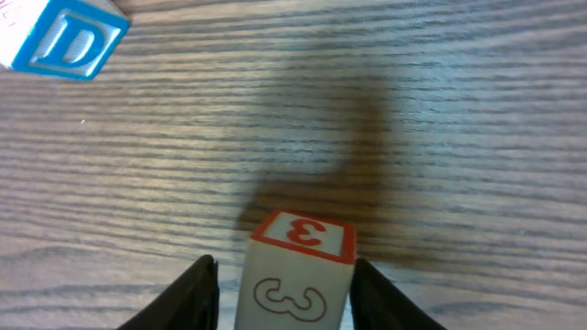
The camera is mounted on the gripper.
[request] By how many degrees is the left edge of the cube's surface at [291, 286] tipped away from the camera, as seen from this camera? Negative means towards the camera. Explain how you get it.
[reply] Normal (right, down, forward): x=-0.09, y=0.06, z=-0.99
Result: 6
